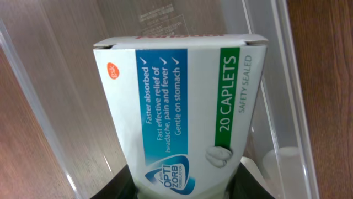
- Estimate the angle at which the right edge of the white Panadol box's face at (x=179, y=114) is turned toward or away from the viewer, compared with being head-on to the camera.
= 2 degrees toward
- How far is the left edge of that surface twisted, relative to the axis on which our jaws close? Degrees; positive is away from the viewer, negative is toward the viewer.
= 3
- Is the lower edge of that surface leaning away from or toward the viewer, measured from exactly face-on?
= away
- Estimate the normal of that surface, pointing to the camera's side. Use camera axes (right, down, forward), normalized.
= x=-0.05, y=0.38, z=-0.92
